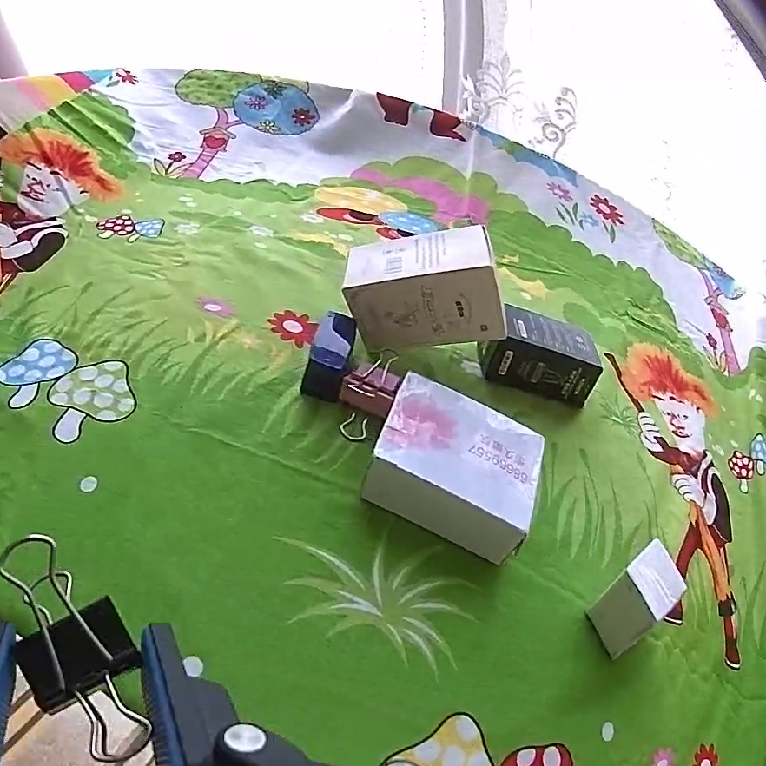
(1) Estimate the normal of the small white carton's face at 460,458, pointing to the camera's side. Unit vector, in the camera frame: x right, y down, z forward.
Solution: [0.20, -0.69, -0.70]
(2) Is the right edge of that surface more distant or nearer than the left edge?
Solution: More distant
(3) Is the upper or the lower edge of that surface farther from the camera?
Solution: The upper edge
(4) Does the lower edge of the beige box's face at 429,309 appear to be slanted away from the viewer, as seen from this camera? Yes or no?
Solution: Yes
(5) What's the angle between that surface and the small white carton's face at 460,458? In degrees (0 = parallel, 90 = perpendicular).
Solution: 88 deg
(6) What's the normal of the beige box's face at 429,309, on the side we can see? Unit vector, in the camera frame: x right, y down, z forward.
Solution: [-0.11, 0.66, -0.74]
